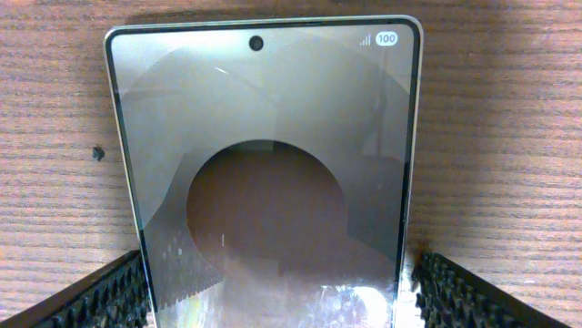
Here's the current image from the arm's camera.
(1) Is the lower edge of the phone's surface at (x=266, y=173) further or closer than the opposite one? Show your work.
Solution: Normal (right, down, forward): [-0.04, 0.31, -0.95]
Result: further
